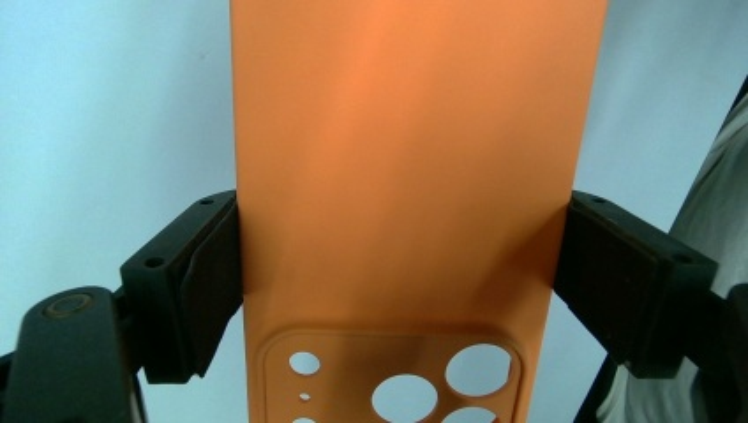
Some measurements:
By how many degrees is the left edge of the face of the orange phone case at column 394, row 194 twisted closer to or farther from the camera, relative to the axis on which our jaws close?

Closer by 2°

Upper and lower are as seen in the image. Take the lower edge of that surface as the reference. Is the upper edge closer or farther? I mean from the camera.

Closer

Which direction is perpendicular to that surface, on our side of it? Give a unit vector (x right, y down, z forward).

(0.04, 0.27, -0.96)

